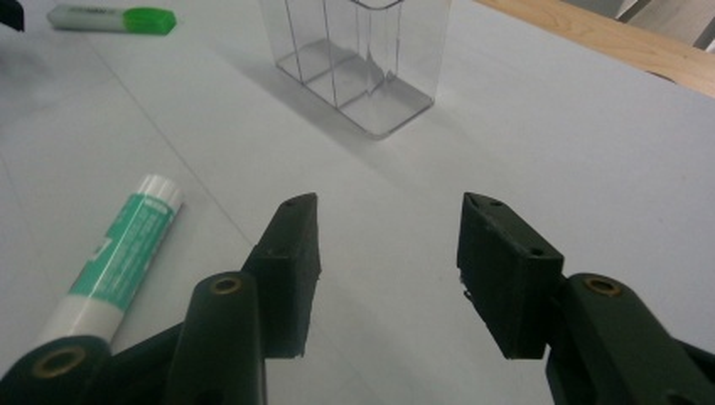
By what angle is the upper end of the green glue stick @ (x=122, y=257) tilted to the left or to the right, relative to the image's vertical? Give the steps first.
Ends: upper (x=166, y=178); lower (x=71, y=351)
Result: To the right by 29 deg
